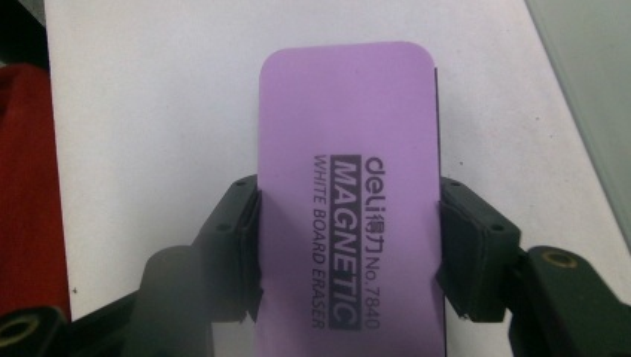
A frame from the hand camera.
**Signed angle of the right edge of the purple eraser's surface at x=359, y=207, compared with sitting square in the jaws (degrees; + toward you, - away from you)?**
7

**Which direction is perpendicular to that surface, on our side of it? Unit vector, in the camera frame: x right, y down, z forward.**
(-0.12, -0.12, -0.99)

